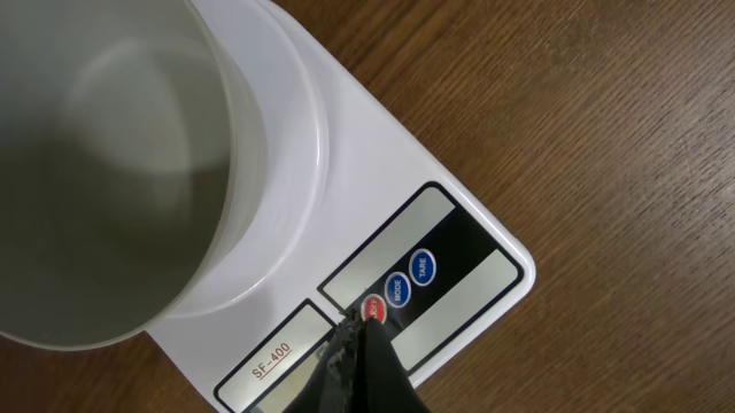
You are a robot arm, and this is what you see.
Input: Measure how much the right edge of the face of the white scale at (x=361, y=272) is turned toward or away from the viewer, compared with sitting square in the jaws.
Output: toward by 7 deg
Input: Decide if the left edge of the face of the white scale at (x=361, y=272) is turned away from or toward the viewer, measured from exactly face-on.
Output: away
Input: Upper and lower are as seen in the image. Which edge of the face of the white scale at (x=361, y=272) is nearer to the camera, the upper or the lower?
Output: upper
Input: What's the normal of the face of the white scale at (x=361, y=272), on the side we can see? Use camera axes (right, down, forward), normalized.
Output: [-0.12, 0.12, -0.99]
